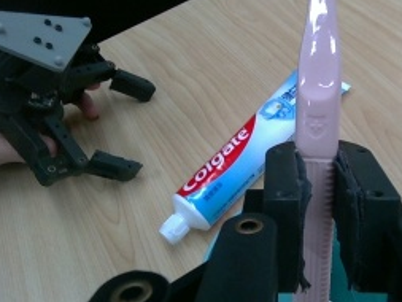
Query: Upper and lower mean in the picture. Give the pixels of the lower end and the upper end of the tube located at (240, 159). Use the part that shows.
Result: (168, 242) and (307, 81)
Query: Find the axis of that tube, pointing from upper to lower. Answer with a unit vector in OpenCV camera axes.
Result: [-0.64, 0.69, -0.33]
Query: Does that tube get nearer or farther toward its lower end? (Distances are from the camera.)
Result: nearer
